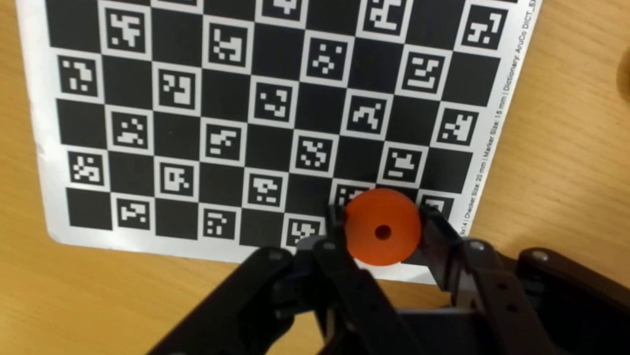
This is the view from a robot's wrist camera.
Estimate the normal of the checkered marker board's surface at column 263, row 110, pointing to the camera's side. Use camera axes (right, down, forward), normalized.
[0.00, 0.33, -0.94]
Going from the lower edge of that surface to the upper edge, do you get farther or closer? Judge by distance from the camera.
closer
